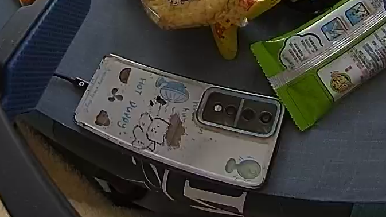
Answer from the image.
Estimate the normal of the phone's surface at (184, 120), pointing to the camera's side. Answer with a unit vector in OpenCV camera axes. x=-0.26, y=-0.26, z=-0.93
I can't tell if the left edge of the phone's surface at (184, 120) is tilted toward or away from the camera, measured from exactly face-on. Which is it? away
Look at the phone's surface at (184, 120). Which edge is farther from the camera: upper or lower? upper
